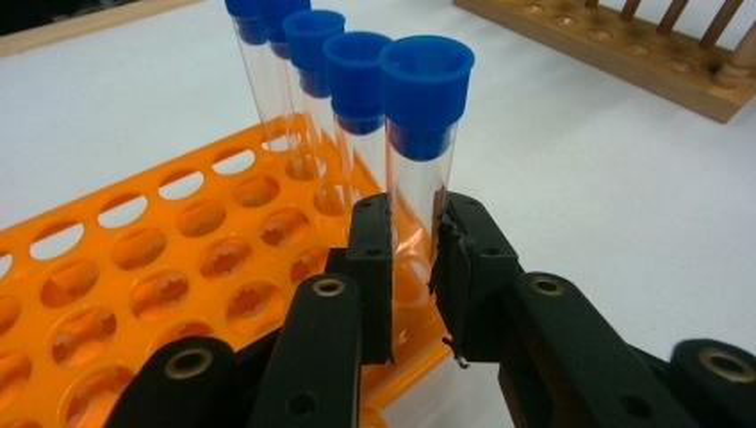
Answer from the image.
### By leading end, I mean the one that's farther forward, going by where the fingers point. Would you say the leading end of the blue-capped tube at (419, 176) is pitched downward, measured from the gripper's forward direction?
Yes.

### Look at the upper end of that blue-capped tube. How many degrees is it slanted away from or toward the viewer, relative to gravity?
7° away.

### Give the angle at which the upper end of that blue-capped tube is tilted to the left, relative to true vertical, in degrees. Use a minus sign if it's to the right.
3

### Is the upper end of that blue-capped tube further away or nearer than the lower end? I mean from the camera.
Nearer.

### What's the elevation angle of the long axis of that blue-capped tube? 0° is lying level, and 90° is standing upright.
82°.

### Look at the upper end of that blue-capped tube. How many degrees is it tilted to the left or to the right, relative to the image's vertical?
3° right.

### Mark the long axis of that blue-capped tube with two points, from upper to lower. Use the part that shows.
(426, 36) and (412, 306)

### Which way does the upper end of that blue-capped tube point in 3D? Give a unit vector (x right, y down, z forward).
(-0.03, -0.72, -0.69)

